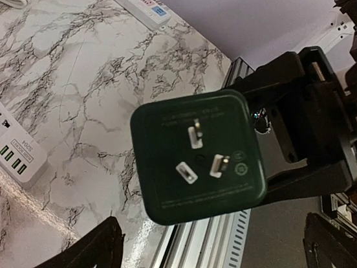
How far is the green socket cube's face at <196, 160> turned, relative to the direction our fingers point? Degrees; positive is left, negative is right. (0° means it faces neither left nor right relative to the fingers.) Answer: -7
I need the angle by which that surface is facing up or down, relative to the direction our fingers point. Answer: 38° up.
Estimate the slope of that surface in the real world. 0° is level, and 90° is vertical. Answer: 40°.
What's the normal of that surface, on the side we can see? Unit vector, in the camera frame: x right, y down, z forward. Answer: [-0.06, -0.16, -0.99]
